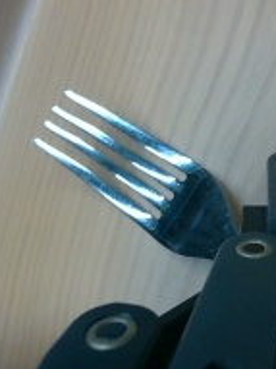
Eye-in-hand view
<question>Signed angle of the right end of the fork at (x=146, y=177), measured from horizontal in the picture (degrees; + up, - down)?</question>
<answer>-39</answer>
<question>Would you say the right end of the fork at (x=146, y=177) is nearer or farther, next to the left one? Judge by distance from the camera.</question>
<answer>Nearer.</answer>
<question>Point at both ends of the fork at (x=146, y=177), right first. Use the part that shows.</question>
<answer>(x=228, y=243) and (x=54, y=104)</answer>
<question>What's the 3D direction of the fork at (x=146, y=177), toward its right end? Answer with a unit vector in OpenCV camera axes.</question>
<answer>[0.63, 0.54, -0.57]</answer>
